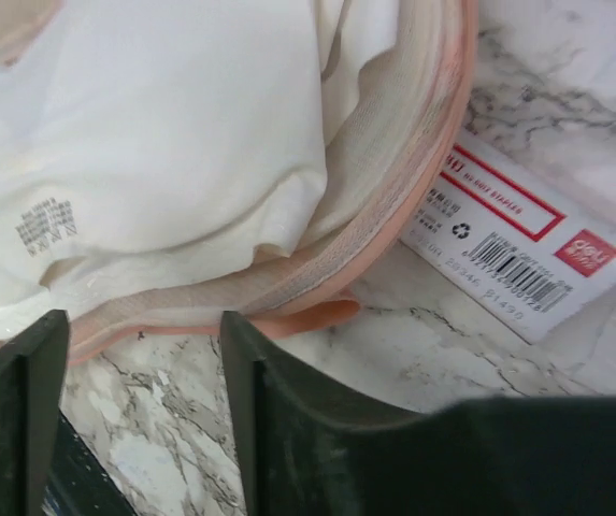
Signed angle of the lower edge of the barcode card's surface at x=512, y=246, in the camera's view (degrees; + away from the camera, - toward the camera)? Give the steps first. Normal (right, down, forward): x=-0.38, y=0.09, z=-0.92
Result: 4
